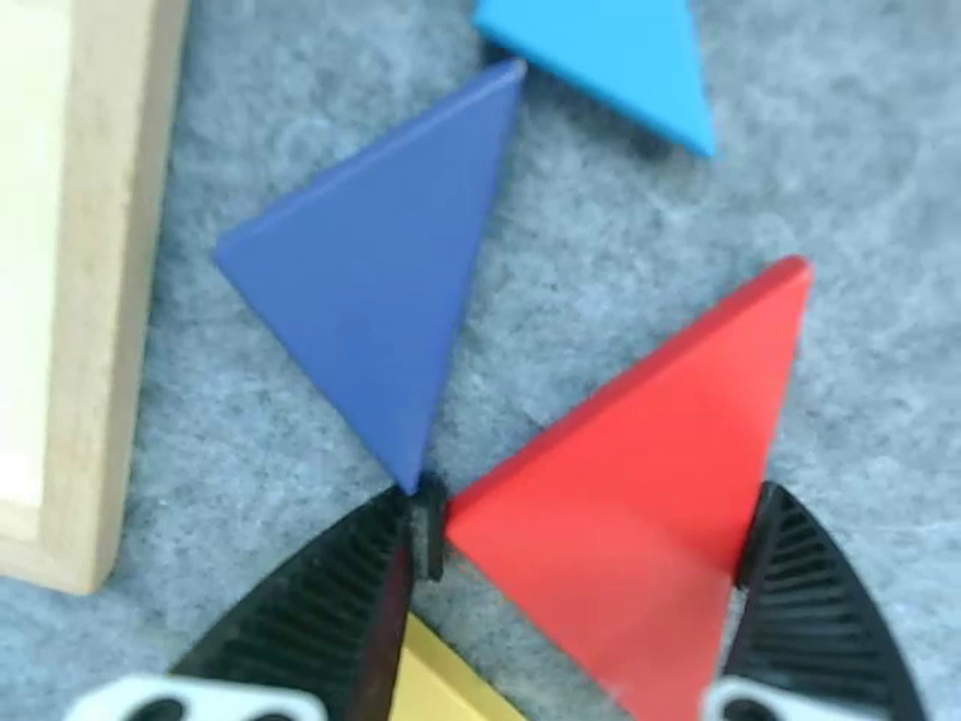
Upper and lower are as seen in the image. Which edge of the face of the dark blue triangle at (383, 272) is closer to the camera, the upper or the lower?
the upper edge
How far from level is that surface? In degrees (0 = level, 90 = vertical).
4 degrees
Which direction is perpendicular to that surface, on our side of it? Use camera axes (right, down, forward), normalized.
x=0.01, y=0.41, z=-0.91
